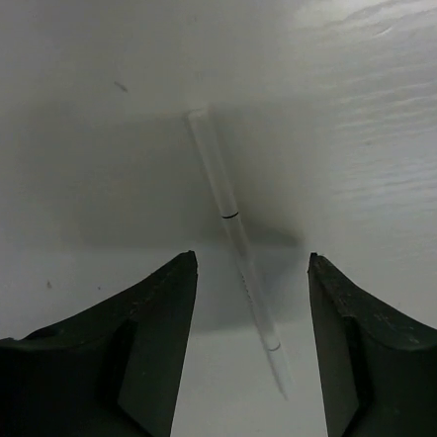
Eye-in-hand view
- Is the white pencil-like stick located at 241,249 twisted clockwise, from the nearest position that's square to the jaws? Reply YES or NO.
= NO
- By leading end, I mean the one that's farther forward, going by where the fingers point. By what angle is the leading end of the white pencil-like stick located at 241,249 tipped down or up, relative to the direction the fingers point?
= 69 degrees up
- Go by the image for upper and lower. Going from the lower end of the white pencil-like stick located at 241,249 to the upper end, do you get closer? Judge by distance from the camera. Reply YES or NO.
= YES
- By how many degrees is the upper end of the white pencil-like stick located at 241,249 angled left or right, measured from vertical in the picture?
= 18 degrees left
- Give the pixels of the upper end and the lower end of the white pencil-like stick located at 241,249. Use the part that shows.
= 197,109 and 288,397
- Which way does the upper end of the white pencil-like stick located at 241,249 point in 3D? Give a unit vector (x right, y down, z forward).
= x=-0.28, y=-0.85, z=-0.45
